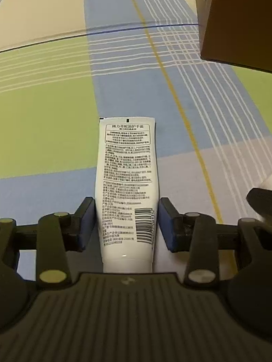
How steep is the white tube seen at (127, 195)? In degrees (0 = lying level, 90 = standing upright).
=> 5°
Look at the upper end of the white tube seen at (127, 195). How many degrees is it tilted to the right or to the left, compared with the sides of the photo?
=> 1° left
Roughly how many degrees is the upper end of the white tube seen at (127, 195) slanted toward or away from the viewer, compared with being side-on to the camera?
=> 26° away
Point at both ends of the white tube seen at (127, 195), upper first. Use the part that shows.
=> (125, 117) and (129, 272)
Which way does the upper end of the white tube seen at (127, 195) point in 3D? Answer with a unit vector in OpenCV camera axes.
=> [-0.04, -0.89, 0.45]
